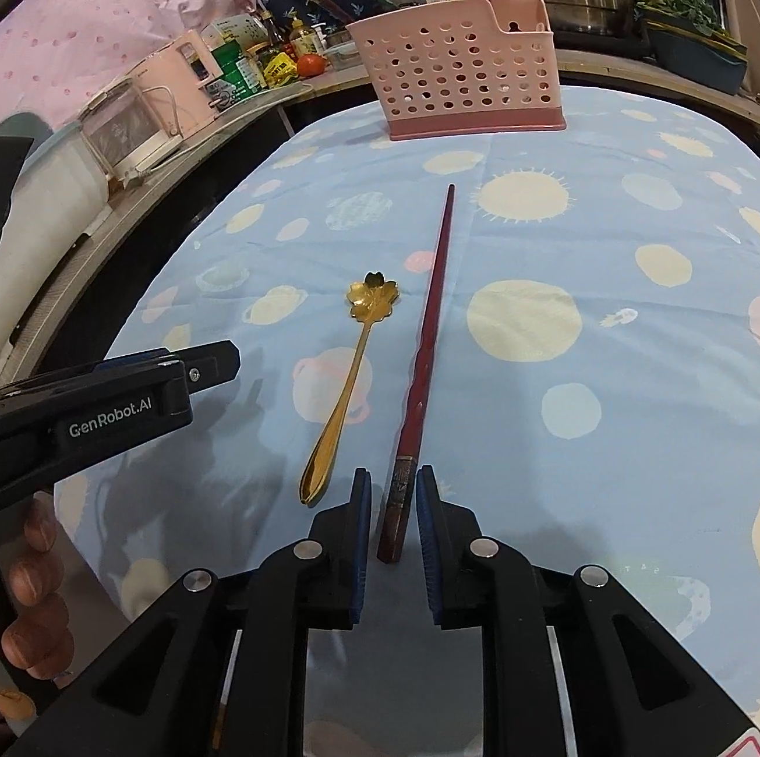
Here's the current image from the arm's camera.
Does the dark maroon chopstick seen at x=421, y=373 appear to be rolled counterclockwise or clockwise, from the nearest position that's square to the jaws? Clockwise.
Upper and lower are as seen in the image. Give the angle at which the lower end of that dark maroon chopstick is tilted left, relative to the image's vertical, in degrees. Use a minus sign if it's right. 10
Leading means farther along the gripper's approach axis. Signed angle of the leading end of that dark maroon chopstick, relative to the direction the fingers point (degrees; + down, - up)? -47
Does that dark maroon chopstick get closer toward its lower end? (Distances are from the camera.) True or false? True.
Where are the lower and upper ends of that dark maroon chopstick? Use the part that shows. x=386, y=562 and x=451, y=184
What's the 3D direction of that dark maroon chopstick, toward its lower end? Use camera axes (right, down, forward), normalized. x=-0.20, y=0.85, z=-0.49
